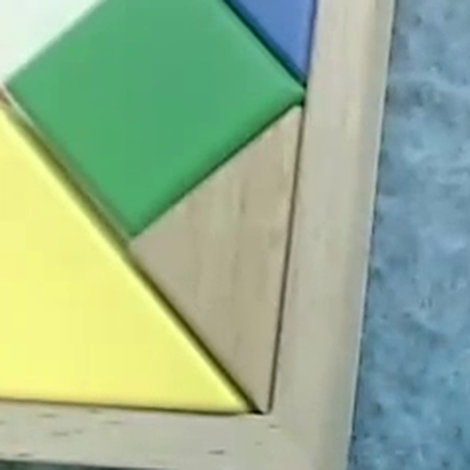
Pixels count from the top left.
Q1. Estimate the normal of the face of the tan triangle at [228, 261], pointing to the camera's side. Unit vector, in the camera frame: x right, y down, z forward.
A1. x=-0.39, y=-0.26, z=-0.88

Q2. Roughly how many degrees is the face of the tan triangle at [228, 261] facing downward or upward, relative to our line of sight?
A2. up by 15 deg

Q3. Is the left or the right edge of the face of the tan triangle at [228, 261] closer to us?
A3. right

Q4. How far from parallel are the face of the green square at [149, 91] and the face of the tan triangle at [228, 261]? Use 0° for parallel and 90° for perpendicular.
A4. 1 deg

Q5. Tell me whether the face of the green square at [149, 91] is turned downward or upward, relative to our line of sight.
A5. up

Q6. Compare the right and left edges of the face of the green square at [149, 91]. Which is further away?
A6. left

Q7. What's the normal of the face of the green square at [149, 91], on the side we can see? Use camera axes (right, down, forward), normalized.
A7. x=-0.41, y=-0.27, z=-0.87

